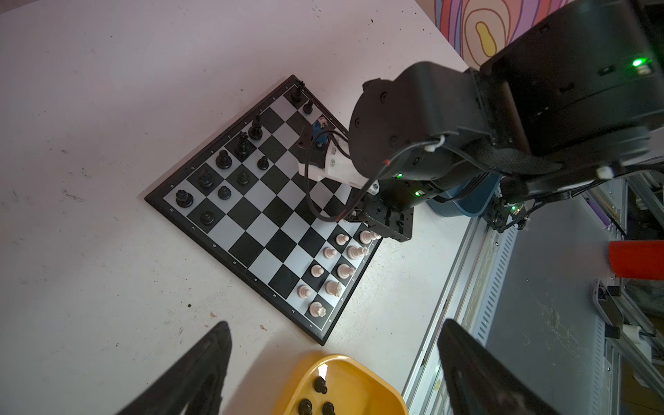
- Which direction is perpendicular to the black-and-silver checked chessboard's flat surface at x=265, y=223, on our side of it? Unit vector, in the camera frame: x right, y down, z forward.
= [0.38, -0.22, -0.90]
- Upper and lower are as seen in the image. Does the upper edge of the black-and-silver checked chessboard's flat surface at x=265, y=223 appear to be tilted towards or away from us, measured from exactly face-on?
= Away
